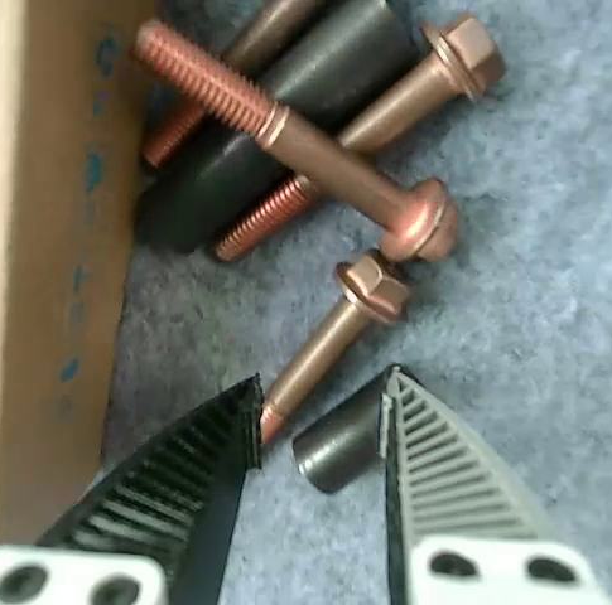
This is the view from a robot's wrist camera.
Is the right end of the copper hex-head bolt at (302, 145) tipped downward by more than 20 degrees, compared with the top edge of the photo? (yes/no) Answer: yes
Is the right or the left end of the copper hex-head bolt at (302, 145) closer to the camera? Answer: the left end
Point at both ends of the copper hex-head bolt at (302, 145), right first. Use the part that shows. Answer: (451, 248) and (138, 32)
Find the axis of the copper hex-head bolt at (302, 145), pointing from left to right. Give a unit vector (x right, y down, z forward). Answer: (0.81, 0.47, 0.35)
